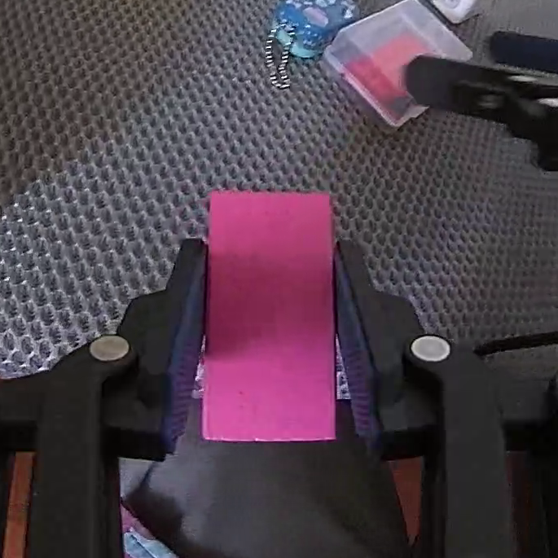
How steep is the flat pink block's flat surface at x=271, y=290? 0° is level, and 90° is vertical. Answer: 15°
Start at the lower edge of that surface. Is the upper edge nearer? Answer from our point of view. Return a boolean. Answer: false
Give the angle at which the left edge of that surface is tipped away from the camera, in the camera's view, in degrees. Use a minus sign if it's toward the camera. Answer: -4
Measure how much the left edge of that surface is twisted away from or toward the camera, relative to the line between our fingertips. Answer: 3° toward
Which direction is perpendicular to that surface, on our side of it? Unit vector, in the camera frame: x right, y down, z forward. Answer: [0.09, -0.19, -0.98]
